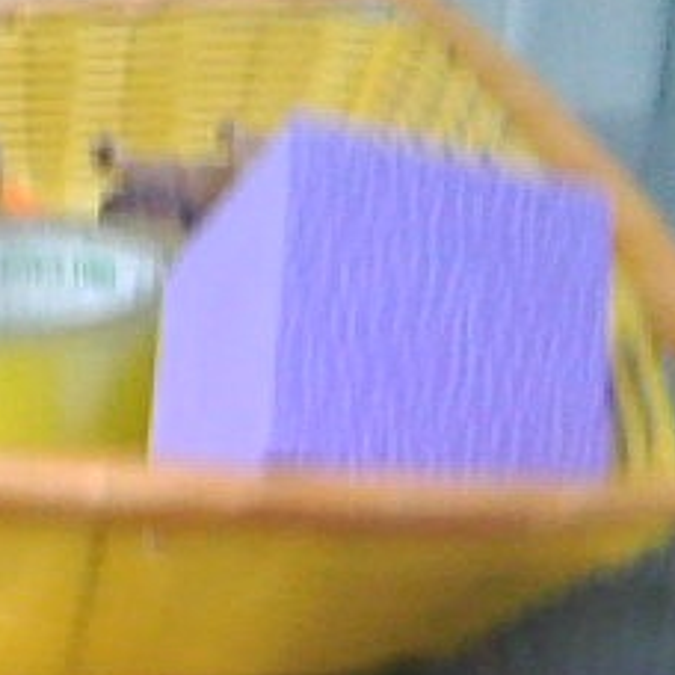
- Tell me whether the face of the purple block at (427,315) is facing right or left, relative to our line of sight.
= Right.
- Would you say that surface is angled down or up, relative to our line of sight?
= Up.
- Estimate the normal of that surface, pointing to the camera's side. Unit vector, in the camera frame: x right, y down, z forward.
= [0.40, -0.34, -0.85]
